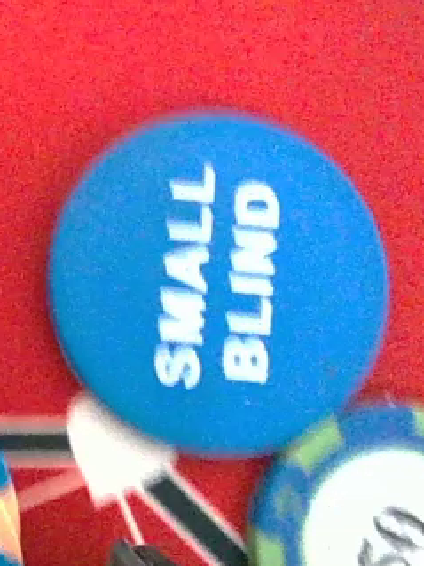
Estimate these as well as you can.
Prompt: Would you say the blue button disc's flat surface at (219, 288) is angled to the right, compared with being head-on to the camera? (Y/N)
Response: Y

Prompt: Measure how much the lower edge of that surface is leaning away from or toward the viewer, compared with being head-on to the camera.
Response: 6 degrees toward.

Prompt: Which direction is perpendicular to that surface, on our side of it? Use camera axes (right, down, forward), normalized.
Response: x=0.43, y=-0.11, z=-0.89

